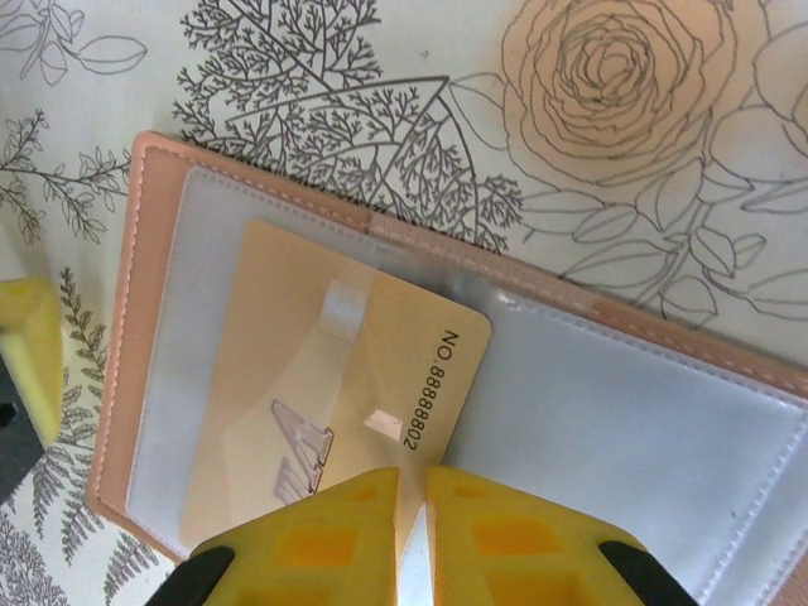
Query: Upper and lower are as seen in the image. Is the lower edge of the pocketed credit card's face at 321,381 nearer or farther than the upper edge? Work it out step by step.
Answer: Normal (right, down, forward): (-0.36, 0.17, -0.92)
Result: farther
